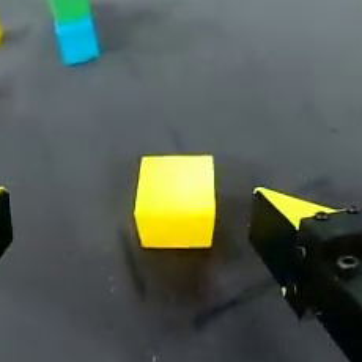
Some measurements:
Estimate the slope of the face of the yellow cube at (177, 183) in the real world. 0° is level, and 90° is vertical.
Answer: 1°
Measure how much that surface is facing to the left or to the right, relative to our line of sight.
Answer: left by 4°
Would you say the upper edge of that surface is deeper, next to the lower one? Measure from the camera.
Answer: yes
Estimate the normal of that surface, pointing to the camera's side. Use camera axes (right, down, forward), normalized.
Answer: (-0.05, -0.61, -0.79)
